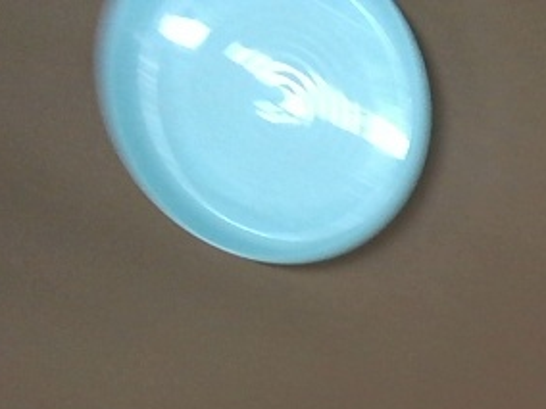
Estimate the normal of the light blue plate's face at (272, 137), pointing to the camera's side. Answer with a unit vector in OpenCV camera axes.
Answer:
x=-0.35, y=-0.07, z=-0.94
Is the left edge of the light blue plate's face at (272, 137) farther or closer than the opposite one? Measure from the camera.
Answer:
Farther
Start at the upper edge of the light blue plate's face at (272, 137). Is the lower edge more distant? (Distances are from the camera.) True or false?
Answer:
False
